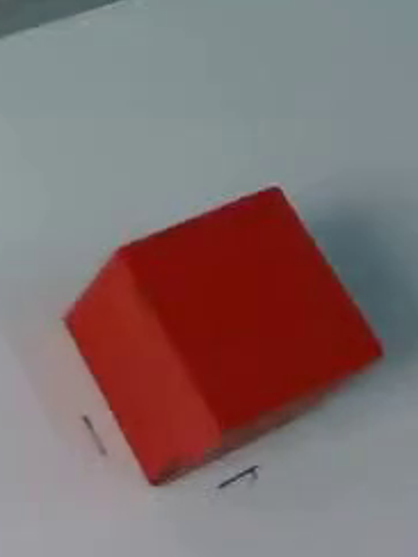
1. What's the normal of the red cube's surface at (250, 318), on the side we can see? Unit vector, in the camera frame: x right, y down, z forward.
x=0.37, y=-0.41, z=-0.83
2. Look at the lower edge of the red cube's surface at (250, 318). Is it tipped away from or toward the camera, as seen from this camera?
toward
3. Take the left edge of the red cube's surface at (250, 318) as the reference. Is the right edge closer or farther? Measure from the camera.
farther
